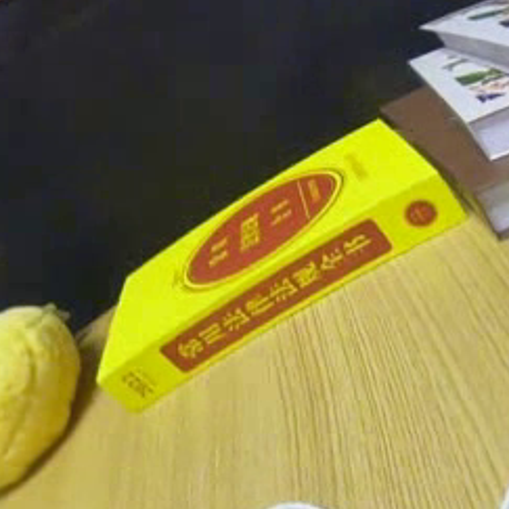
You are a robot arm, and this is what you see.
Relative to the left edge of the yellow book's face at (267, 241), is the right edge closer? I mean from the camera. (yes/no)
yes
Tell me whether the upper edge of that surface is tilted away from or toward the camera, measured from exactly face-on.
away
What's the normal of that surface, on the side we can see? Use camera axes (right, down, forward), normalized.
(-0.61, -0.71, -0.34)
